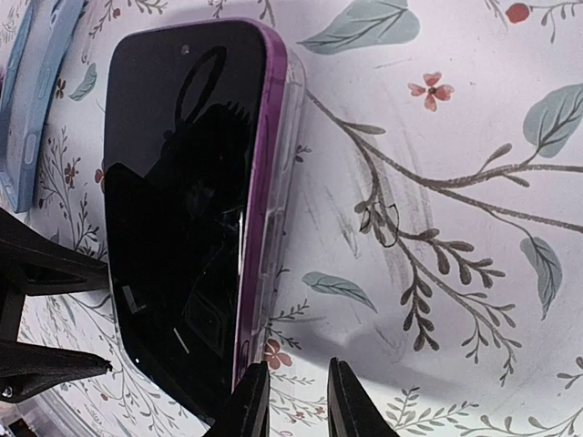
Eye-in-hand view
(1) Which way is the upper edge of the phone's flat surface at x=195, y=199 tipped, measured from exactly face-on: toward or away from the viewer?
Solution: toward
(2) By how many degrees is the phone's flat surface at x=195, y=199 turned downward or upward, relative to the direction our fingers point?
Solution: up by 12 degrees
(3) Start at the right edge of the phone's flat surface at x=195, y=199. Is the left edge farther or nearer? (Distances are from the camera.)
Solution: farther
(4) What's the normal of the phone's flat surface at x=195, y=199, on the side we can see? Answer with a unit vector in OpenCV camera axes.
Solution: (-0.44, 0.22, -0.87)
